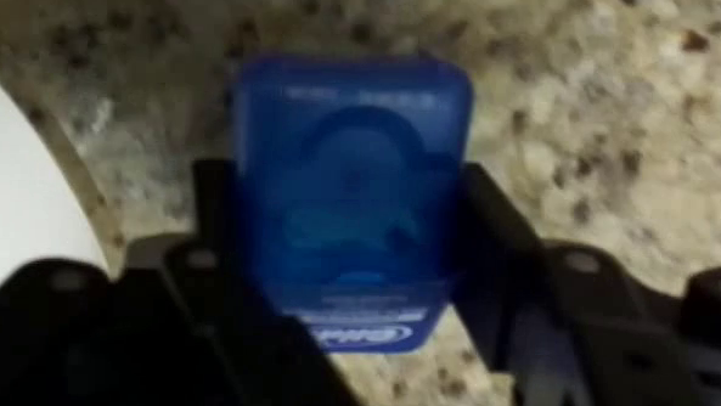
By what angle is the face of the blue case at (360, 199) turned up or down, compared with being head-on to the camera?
Down by 16°
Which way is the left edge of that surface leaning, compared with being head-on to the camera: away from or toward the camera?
Toward the camera
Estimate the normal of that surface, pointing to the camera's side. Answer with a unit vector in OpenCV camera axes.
x=0.21, y=0.27, z=-0.94
